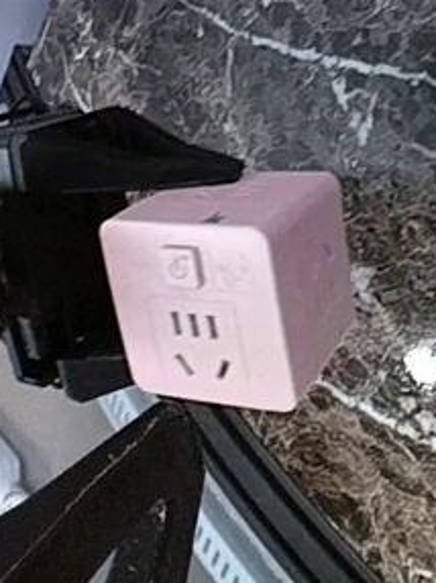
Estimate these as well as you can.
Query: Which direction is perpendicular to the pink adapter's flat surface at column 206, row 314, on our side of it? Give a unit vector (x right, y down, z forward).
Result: (-0.48, 0.40, -0.78)
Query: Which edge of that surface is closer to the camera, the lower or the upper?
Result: Upper
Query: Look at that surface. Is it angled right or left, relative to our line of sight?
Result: Left
